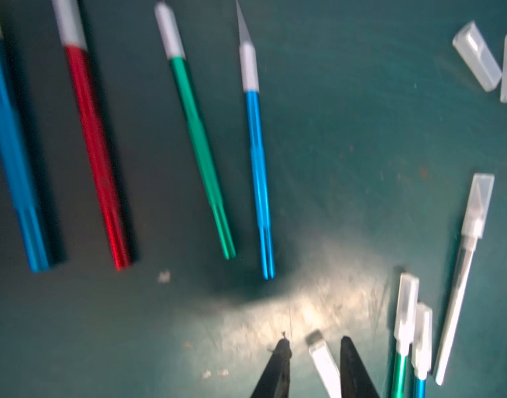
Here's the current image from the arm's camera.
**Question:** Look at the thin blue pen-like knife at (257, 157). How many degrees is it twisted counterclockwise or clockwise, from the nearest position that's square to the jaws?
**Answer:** 4 deg counterclockwise

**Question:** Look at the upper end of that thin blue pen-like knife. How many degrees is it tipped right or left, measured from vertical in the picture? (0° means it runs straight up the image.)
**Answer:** 6 deg left

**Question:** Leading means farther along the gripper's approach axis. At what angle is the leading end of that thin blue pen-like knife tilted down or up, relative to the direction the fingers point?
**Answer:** 70 deg up

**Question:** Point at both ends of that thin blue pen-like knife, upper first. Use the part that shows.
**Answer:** (242, 1) and (269, 279)

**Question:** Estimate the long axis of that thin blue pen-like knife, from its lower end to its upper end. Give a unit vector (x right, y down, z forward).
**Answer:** (-0.10, -0.99, -0.04)

